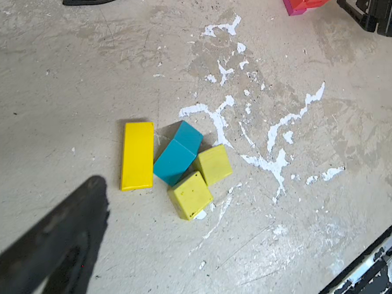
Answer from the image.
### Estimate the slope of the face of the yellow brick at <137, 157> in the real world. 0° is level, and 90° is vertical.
1°

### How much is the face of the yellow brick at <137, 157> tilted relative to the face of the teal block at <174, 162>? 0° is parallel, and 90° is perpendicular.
43°

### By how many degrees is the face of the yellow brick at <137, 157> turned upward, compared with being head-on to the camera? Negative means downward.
6

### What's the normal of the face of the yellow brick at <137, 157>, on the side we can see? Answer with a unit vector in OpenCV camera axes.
x=0.27, y=-0.13, z=-0.95

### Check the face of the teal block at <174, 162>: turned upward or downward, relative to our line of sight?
Down

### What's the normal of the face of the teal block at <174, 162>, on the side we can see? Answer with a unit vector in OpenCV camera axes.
x=-0.12, y=0.48, z=-0.87

